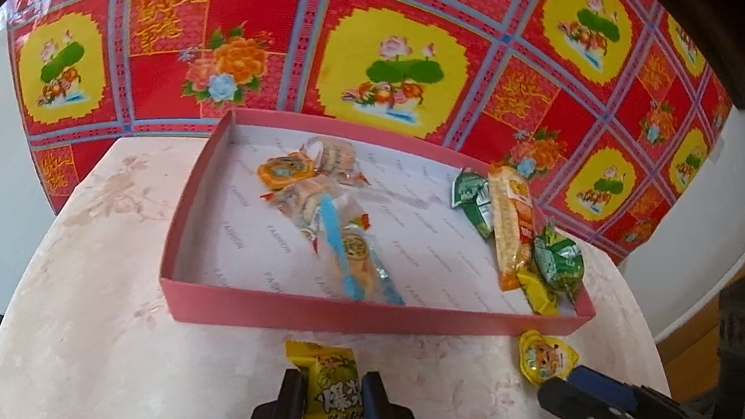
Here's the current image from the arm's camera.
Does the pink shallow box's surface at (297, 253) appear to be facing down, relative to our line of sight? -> no
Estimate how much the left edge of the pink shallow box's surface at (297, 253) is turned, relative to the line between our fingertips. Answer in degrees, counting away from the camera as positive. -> -13
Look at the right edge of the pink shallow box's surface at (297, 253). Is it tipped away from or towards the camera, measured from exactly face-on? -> away
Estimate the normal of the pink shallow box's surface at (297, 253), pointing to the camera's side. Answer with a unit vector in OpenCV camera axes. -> [0.34, -0.73, -0.60]
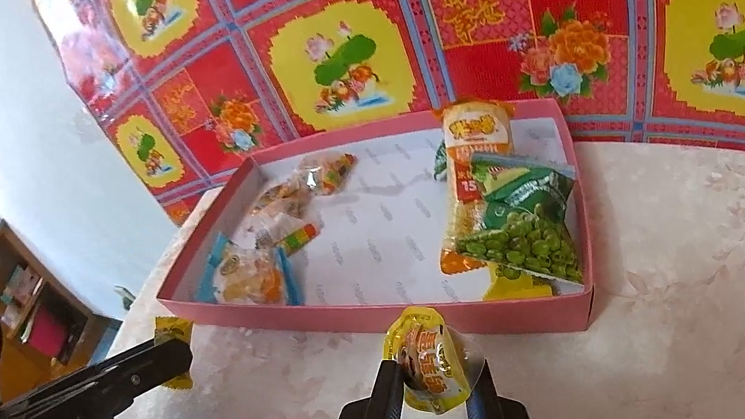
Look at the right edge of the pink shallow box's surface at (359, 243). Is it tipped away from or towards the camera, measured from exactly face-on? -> towards
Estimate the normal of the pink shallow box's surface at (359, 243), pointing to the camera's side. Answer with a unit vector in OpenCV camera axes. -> [-0.36, -0.72, -0.60]
